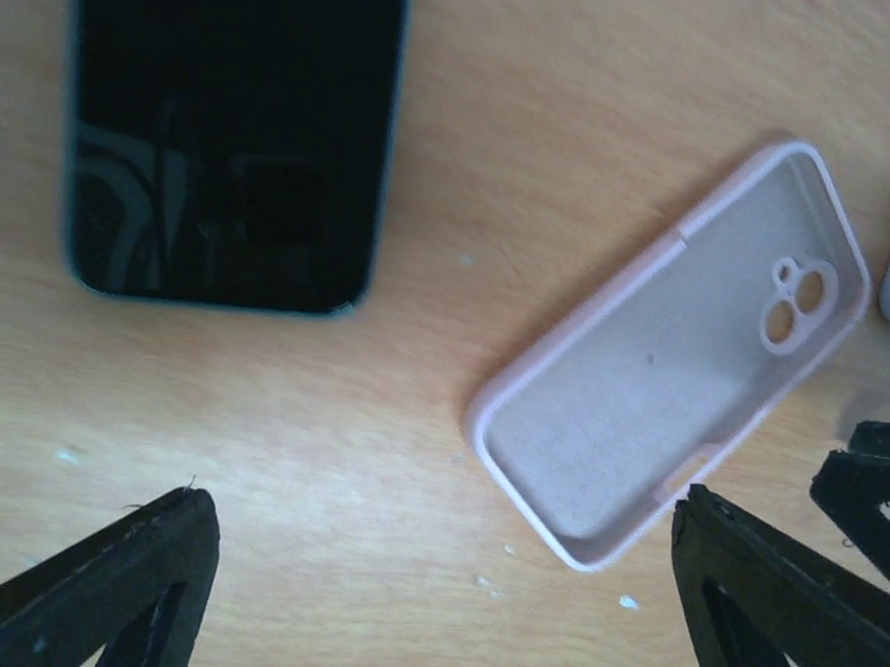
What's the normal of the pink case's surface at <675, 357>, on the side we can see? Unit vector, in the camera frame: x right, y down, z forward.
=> [0.33, 0.20, -0.92]
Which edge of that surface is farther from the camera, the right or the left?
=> The right edge
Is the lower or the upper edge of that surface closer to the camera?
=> The upper edge
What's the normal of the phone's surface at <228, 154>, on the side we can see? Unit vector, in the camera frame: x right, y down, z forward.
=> [0.31, 0.19, -0.93]
